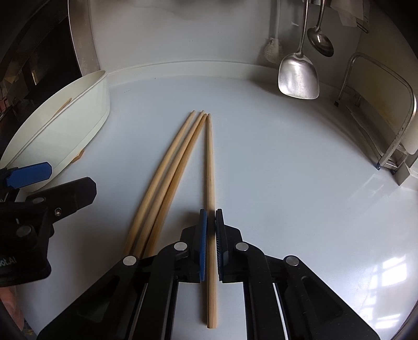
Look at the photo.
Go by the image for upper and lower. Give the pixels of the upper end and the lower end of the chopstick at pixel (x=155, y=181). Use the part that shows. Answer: (x=194, y=110) and (x=124, y=255)
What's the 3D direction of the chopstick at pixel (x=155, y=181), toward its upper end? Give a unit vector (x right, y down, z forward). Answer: (0.23, -0.76, 0.61)
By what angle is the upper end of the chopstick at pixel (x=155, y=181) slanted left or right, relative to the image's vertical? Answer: 26 deg right.
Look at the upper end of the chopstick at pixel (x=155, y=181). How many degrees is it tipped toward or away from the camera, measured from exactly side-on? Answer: 35 deg away.
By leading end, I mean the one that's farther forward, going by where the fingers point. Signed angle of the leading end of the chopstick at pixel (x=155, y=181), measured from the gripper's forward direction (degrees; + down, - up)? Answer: -39
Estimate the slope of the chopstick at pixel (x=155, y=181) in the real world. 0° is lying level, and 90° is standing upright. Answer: 0 deg.
